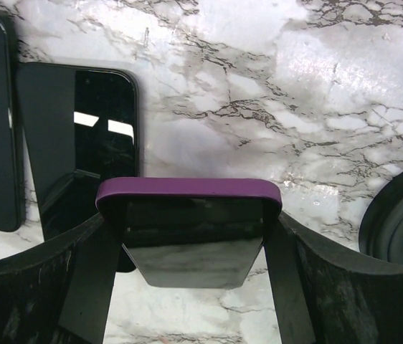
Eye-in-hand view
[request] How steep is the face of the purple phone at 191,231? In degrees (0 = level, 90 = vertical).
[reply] 33 degrees.
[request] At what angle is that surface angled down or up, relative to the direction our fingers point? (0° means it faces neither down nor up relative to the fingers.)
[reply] 5 degrees down.
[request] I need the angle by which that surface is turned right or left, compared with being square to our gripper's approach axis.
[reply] 1 degree left.
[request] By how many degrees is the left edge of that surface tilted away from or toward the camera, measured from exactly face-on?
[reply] 4 degrees away.
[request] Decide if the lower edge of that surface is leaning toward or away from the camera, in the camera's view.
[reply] Away.
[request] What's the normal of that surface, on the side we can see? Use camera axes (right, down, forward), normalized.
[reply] (-0.01, 0.81, -0.58)
